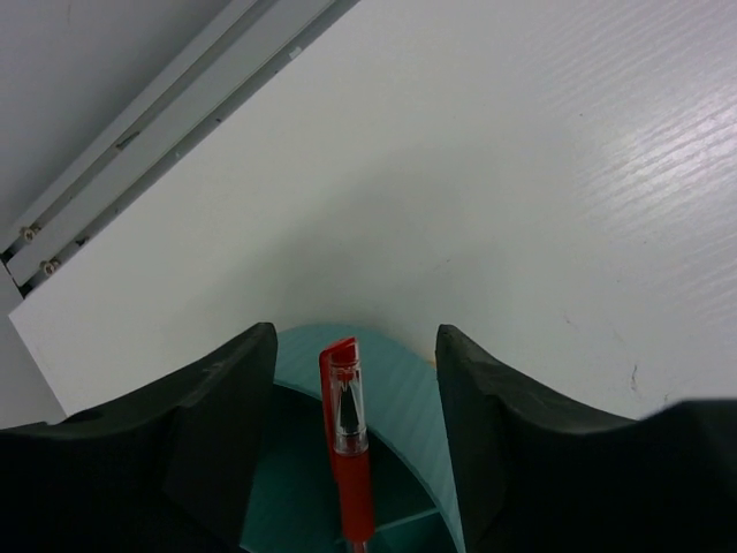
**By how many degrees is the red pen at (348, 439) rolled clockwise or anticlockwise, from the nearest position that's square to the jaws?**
10° anticlockwise

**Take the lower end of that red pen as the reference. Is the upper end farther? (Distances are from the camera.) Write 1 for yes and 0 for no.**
0

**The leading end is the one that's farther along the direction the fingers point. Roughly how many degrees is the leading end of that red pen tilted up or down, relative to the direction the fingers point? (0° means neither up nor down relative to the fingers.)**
47° up

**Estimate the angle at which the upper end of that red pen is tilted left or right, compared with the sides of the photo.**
8° left

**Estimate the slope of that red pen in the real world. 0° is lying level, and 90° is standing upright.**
1°

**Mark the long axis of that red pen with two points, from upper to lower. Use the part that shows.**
(333, 339) and (365, 552)

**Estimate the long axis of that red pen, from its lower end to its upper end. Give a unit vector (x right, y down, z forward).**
[-0.13, -0.98, -0.12]

